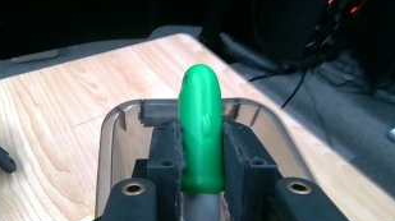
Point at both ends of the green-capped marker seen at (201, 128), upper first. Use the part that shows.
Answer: (196, 64) and (205, 192)
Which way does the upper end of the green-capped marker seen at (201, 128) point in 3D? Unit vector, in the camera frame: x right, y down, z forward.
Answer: x=-0.06, y=-0.91, z=0.41
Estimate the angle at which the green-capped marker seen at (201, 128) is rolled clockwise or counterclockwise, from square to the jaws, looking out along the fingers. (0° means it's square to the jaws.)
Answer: 2° counterclockwise.
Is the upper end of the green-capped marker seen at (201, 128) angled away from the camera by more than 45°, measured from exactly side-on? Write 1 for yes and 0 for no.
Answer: 0
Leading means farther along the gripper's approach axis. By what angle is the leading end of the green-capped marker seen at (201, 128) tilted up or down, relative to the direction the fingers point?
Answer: 50° up.
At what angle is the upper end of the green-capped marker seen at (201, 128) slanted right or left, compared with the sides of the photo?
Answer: 4° left.
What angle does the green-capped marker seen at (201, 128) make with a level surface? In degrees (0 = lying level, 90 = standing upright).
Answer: 21°.
